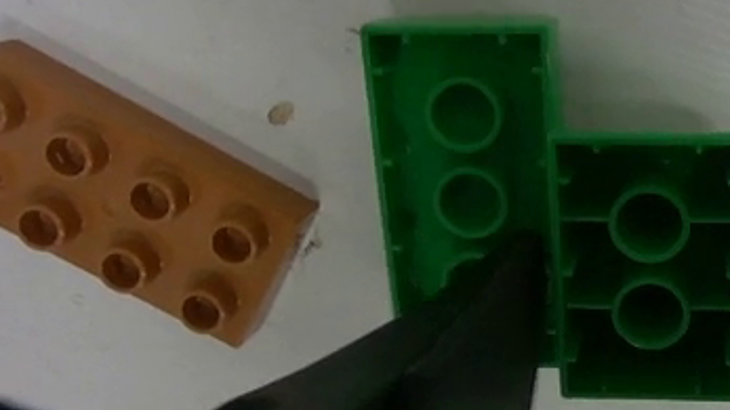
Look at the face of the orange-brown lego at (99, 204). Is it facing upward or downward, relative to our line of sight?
down
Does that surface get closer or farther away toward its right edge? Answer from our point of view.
closer
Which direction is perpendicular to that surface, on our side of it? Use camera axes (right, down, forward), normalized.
x=-0.40, y=0.37, z=-0.84
